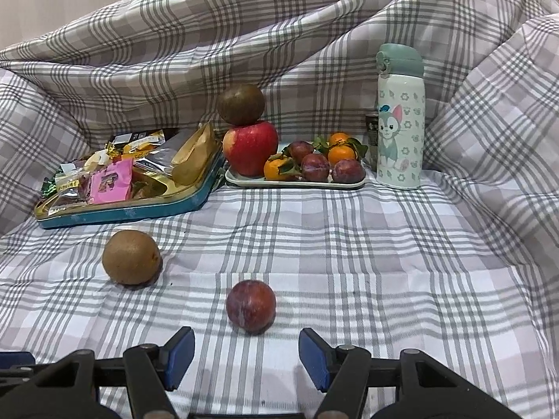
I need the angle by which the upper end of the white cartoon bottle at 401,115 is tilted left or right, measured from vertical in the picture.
left by 1°
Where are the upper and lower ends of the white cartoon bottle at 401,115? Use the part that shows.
397,43 and 398,188
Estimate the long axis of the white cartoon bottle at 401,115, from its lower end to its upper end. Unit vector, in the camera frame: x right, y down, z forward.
(-0.06, -0.93, -0.37)
